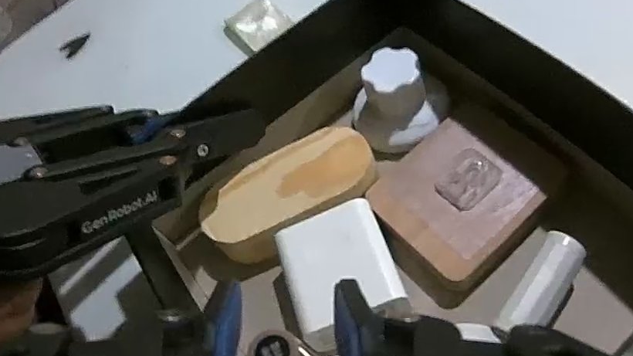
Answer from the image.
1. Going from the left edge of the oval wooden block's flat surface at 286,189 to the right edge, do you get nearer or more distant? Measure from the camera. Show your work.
Normal (right, down, forward): x=-0.30, y=-0.50, z=-0.81
Result: nearer
